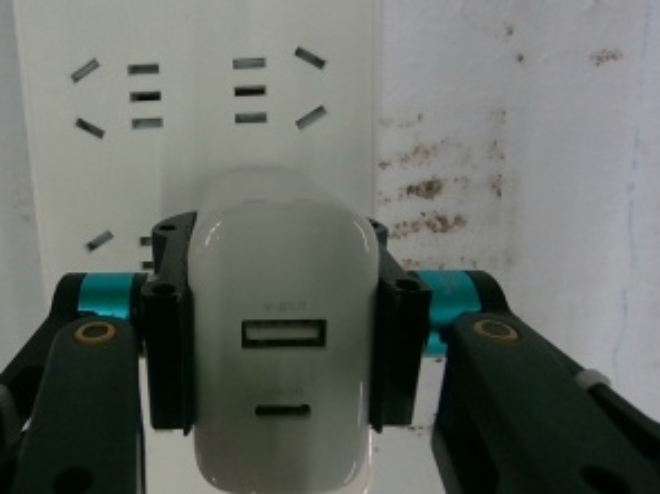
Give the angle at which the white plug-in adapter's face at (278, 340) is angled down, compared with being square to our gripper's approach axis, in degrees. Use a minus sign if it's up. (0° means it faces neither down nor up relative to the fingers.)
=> -7
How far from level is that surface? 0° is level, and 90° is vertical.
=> 3°.
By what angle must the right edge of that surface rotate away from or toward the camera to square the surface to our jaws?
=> Turn it 1° away from the camera.
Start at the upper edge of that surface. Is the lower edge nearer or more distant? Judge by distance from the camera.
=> More distant.
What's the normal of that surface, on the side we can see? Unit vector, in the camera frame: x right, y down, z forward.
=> [0.21, 0.24, -0.95]
